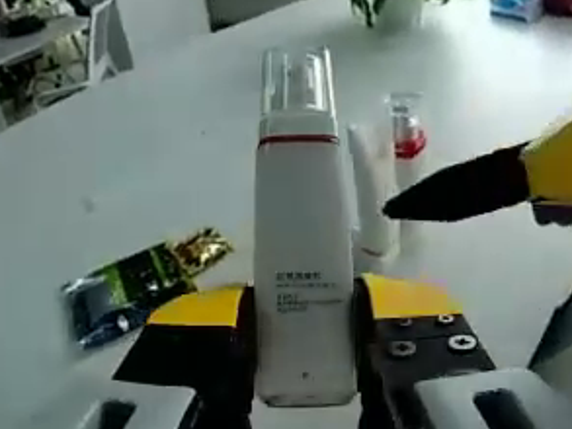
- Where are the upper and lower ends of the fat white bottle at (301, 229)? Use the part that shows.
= (294, 49) and (308, 406)
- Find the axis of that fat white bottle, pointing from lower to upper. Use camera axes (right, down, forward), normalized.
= (-0.02, -0.93, 0.36)
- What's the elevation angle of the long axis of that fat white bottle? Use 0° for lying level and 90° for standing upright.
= 27°
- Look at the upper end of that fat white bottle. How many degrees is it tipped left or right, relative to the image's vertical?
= 2° left
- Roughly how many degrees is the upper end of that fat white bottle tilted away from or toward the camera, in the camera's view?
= 23° away
